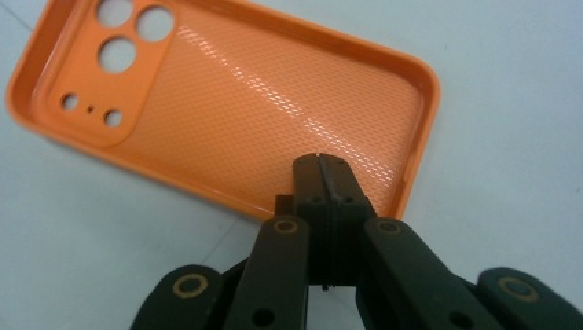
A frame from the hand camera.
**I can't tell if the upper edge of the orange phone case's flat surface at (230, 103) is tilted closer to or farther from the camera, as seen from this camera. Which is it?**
farther from the camera

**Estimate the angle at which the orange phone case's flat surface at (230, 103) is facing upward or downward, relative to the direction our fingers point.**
25 degrees upward

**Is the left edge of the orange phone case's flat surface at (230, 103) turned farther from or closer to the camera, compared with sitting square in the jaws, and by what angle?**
3 degrees farther from the camera

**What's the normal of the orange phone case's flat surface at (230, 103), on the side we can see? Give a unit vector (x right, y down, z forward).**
(-0.05, -0.12, -0.99)

